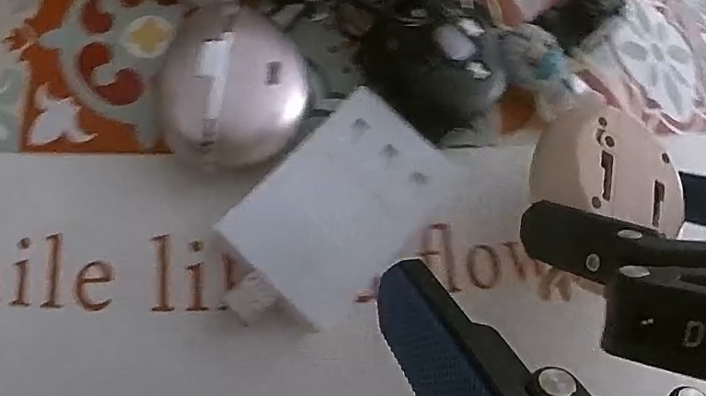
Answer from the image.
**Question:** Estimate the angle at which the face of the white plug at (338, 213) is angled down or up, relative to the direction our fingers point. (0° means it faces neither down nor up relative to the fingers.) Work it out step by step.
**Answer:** Normal (right, down, forward): x=0.32, y=-0.29, z=-0.90
Fingers: x=-0.35, y=-0.41, z=0.84
Result: 42° up

